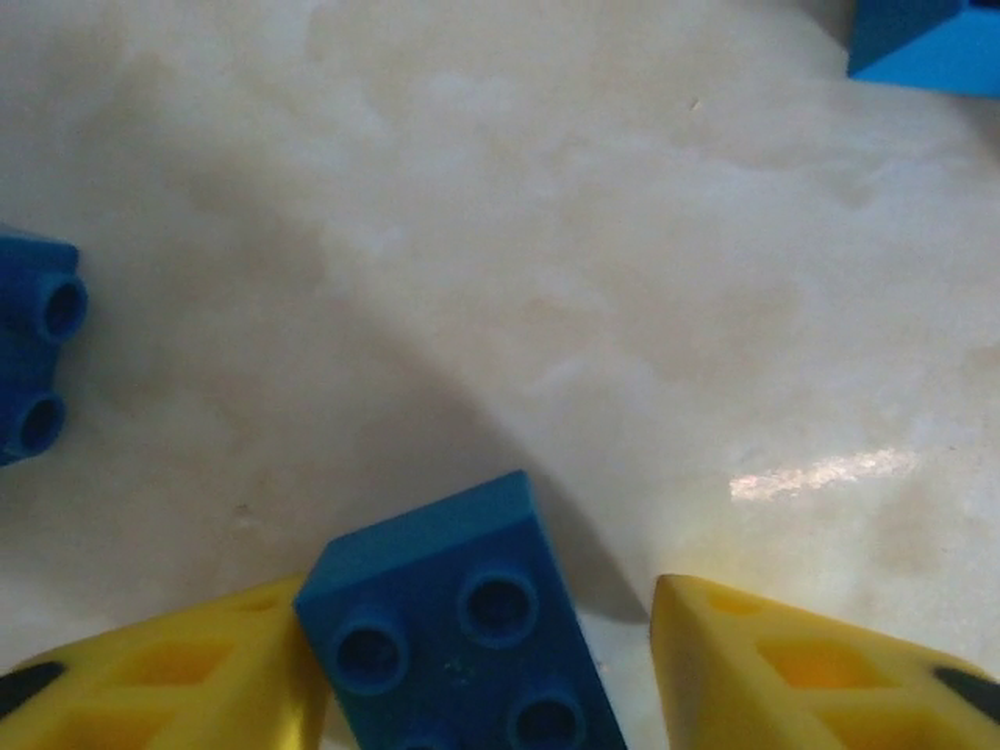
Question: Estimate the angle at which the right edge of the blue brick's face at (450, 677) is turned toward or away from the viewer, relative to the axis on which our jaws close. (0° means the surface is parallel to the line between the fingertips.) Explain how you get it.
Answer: Normal (right, down, forward): [0.03, 0.10, -0.99]
Line between the fingertips: [1.00, 0.01, 0.01]
Result: away by 1 degree

